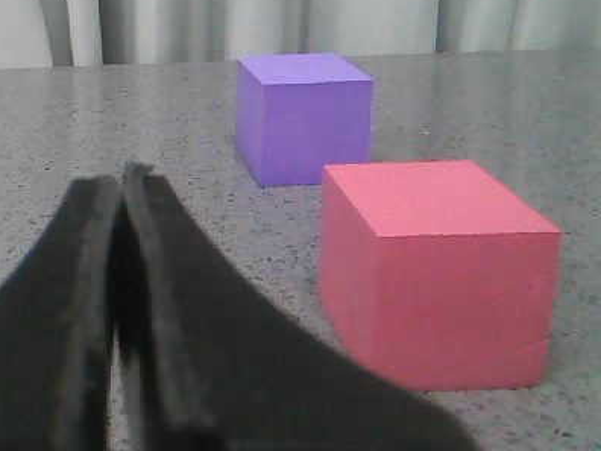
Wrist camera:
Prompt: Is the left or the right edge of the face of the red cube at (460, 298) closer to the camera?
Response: left

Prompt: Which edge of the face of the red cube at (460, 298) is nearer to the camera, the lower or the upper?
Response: upper

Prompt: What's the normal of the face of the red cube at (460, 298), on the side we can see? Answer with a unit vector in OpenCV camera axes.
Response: x=0.21, y=0.46, z=-0.86

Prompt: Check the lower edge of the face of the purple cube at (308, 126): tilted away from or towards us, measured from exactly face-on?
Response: away

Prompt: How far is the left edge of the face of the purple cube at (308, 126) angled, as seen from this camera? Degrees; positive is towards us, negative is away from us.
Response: 19

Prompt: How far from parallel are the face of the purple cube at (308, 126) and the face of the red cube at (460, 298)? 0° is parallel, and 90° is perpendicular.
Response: 5 deg

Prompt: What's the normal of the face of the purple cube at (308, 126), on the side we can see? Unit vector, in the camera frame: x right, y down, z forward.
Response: x=0.29, y=0.46, z=-0.84

